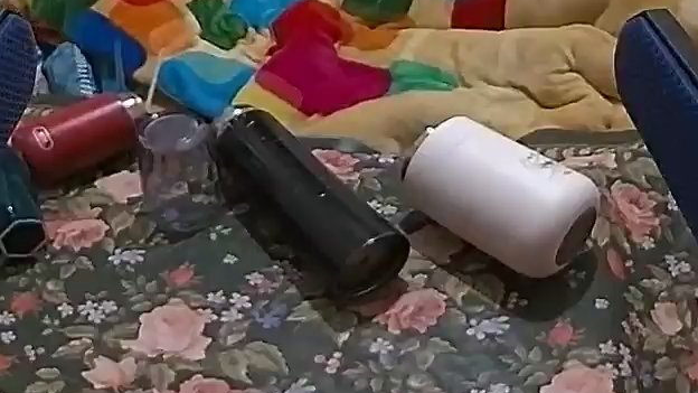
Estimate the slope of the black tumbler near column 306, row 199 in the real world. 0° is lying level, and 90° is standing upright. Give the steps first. Ends: lower column 387, row 282; upper column 228, row 113
Axis, upper to lower (right, down, forward): (0.56, 0.58, -0.59)
Up: (-0.04, -0.71, -0.70)
Result: 1 degree
